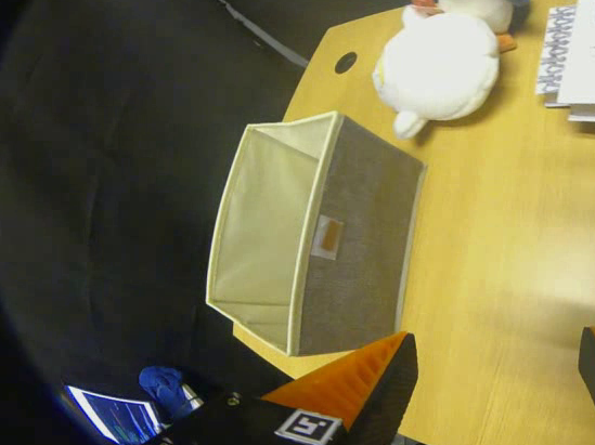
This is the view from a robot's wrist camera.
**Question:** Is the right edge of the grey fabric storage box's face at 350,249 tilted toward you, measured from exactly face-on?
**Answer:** no

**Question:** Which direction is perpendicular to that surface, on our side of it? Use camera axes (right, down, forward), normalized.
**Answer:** x=0.62, y=0.08, z=-0.78

